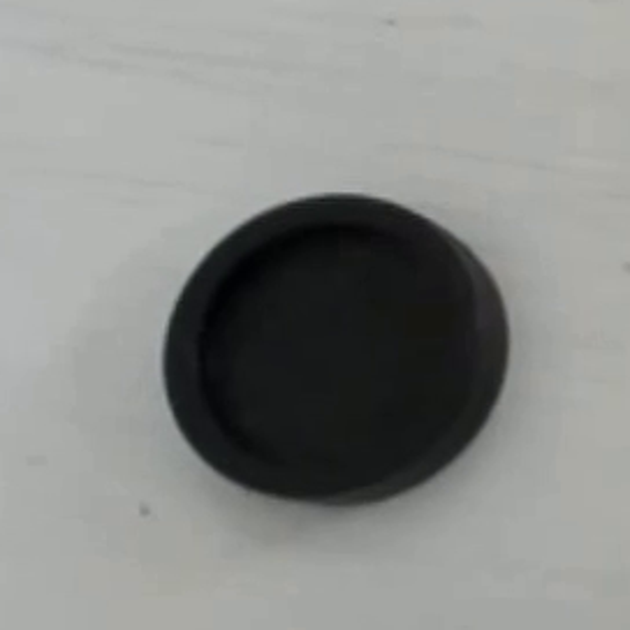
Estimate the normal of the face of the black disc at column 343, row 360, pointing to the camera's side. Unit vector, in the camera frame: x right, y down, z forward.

(-0.43, -0.20, -0.88)

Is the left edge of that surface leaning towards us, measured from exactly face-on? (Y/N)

N

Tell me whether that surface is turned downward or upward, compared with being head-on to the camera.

up

